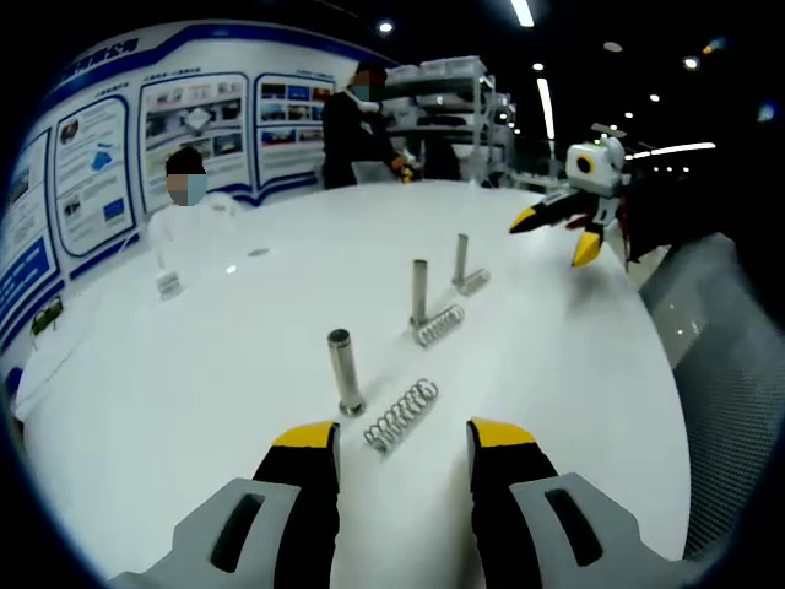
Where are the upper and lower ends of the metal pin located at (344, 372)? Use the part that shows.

(337, 329) and (354, 416)

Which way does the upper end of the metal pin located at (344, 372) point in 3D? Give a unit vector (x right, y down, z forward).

[0.00, -0.86, -0.51]

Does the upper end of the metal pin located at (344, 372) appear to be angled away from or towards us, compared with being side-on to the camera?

towards

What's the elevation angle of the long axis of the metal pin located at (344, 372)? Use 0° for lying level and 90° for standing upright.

89 degrees

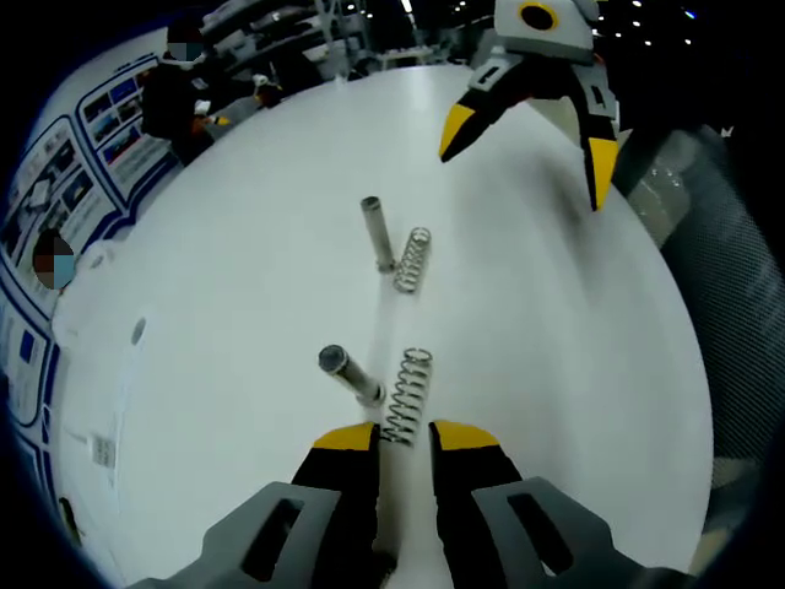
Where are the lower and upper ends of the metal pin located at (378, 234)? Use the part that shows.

(389, 272) and (368, 196)

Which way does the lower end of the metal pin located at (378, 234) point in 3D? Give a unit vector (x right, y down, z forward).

[0.16, 0.56, 0.81]

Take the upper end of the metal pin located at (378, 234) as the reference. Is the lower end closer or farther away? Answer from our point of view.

farther away

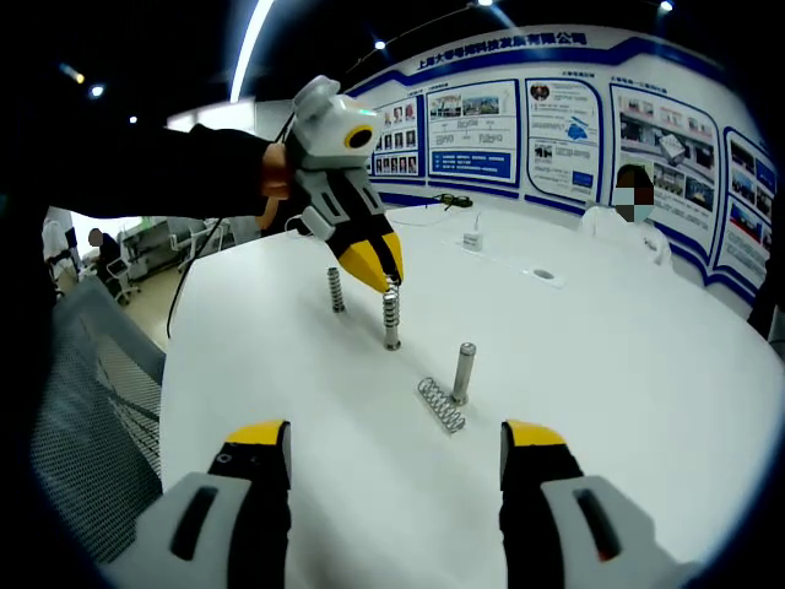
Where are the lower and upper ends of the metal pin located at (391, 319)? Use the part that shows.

(392, 350) and (390, 287)

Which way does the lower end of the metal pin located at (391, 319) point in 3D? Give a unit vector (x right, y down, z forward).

[0.02, 0.80, 0.60]

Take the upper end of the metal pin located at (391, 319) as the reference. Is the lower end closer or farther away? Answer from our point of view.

farther away

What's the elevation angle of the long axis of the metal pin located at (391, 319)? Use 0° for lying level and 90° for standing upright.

81 degrees

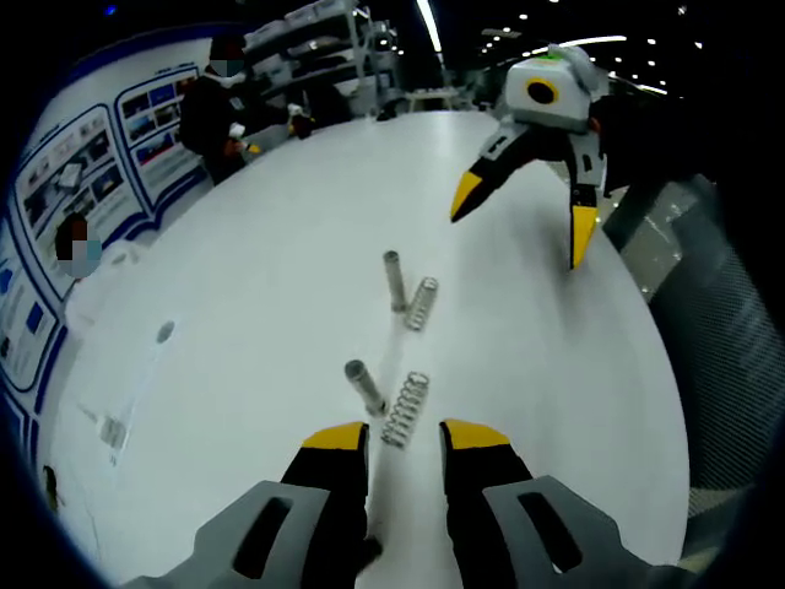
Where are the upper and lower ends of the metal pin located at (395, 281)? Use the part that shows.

(389, 250) and (400, 312)

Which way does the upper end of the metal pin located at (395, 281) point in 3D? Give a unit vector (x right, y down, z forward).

[-0.14, -0.69, -0.71]

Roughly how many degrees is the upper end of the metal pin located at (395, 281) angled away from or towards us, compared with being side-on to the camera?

43 degrees towards

